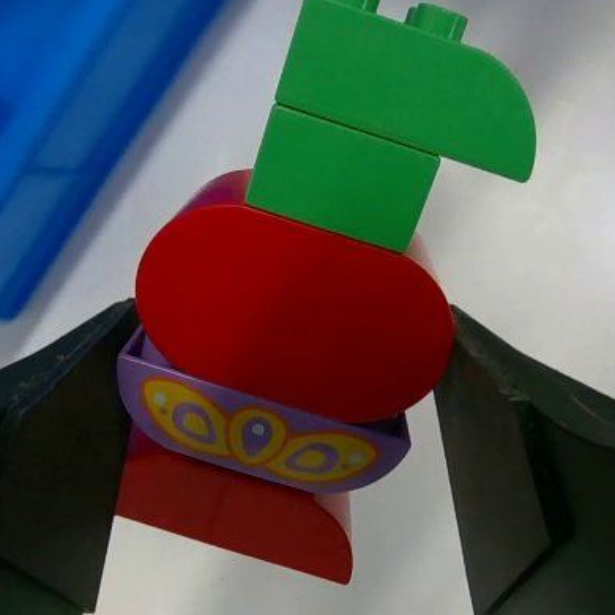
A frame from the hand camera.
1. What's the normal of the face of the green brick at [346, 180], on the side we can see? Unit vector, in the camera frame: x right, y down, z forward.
x=-0.07, y=0.44, z=-0.90
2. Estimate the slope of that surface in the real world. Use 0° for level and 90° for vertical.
15°
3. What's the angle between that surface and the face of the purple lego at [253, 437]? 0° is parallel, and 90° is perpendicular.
4°
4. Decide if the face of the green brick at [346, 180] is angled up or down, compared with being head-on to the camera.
down
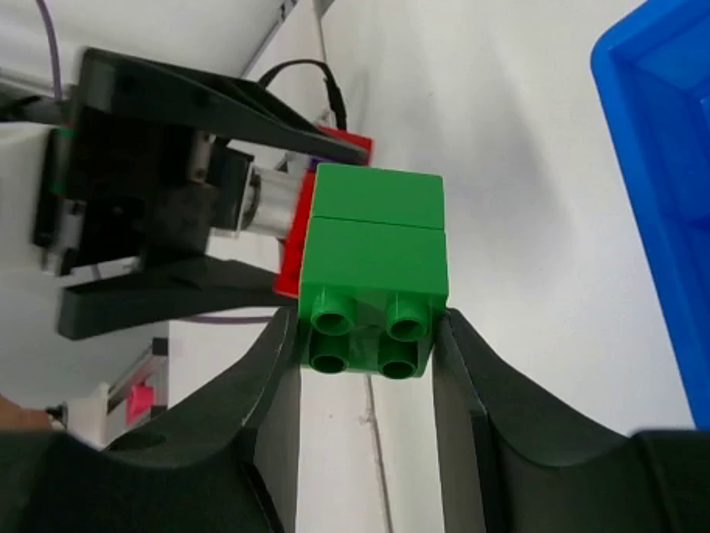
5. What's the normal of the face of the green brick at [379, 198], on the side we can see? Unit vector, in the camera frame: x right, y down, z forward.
x=0.07, y=-0.65, z=-0.75
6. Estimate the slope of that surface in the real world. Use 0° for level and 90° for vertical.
64°
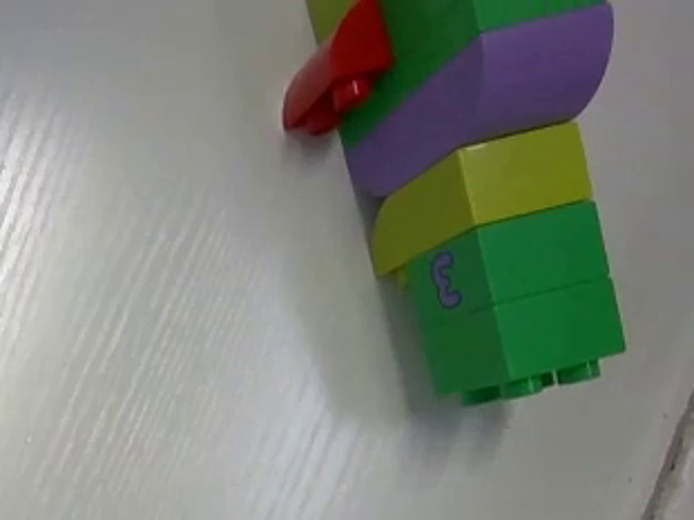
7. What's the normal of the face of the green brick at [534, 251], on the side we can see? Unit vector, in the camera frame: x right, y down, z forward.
x=0.41, y=-0.25, z=-0.88
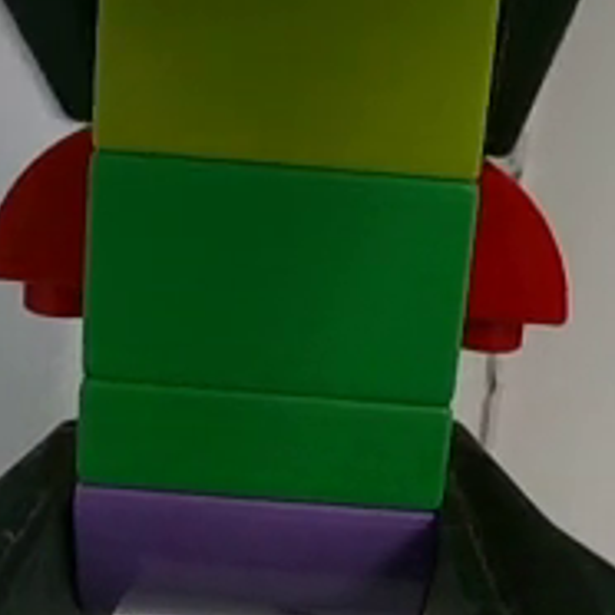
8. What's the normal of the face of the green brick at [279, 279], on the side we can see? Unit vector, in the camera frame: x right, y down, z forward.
x=-0.01, y=0.24, z=-0.97
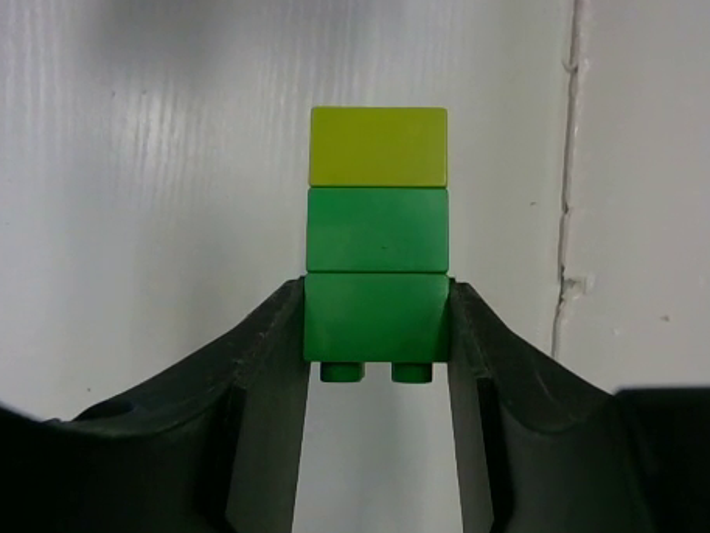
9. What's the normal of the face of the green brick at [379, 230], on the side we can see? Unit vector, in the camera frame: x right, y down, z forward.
x=-0.06, y=-0.10, z=-0.99
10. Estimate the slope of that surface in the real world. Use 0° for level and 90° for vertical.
18°
